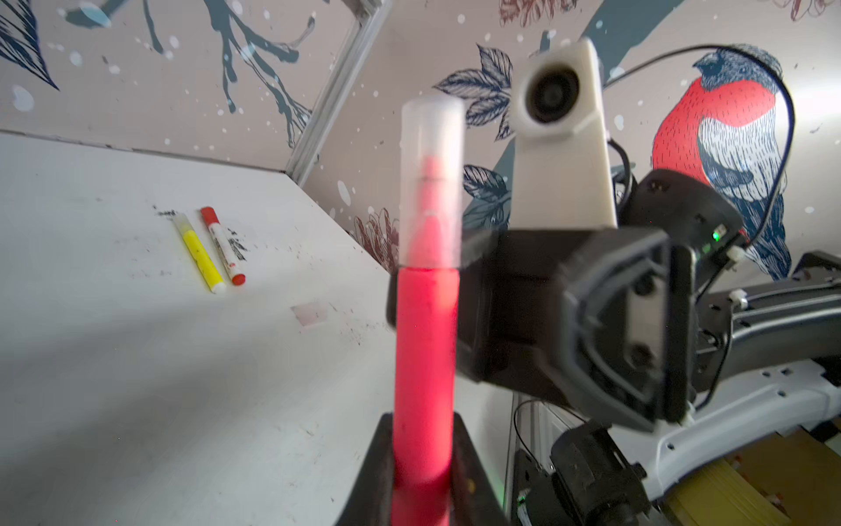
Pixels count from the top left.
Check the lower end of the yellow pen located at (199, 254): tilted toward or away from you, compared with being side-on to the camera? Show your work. Ends: lower (221, 292); upper (176, 214)
Axis, upper to lower (right, down, forward): [0.67, 0.65, -0.36]
Result: Toward me
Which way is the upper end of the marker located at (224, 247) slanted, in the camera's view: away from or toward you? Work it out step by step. Ends: upper (205, 206); lower (241, 285)
Axis, lower to upper (right, down, forward): [-0.61, -0.65, 0.45]
Result: Away from me
